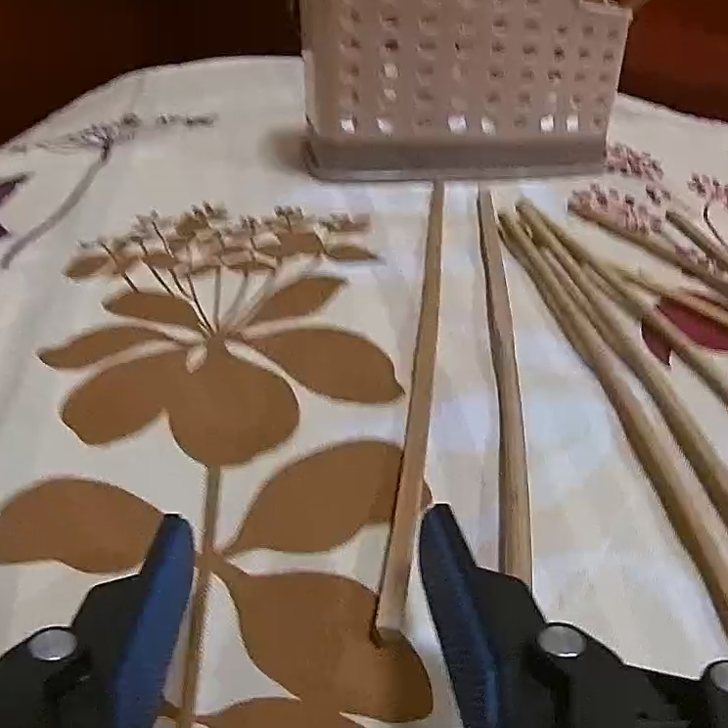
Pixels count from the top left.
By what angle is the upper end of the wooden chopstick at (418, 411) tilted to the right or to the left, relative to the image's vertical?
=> Right by 6 degrees.
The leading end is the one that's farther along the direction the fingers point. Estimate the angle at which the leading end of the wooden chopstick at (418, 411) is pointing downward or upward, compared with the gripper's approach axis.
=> Up by 29 degrees.
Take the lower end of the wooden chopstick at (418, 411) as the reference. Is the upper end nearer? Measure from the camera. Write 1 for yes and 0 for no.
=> 0
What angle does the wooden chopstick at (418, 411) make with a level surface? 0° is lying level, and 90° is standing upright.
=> 0 degrees.
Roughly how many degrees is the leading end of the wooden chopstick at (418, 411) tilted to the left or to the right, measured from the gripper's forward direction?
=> Right by 14 degrees.
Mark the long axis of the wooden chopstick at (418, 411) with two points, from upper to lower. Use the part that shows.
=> (438, 181) and (386, 640)
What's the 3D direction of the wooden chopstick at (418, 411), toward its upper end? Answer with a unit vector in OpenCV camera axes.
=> (0.14, -0.67, 0.73)
